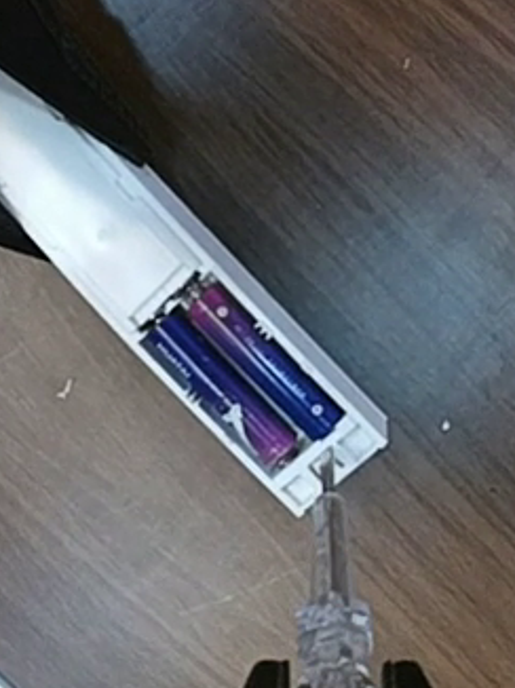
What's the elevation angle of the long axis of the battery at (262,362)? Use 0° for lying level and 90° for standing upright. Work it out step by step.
Ends: left (193,293); right (332,431)
Axis, right to left (right, down, forward): [-0.71, -0.70, -0.02]
Up: [-0.07, 0.05, -1.00]
Result: 2 deg.
